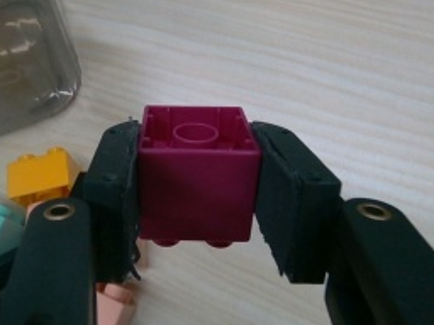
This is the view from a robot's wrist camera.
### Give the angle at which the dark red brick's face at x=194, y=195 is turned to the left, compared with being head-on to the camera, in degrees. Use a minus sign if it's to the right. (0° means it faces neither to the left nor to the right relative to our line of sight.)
-1

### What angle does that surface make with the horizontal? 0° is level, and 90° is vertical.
49°

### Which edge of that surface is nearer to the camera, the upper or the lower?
the upper edge

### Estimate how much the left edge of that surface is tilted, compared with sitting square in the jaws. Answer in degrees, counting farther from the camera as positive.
4

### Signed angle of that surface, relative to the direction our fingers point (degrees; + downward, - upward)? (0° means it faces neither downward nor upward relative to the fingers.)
4

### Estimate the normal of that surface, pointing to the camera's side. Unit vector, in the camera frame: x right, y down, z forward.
(0.07, 0.46, -0.89)

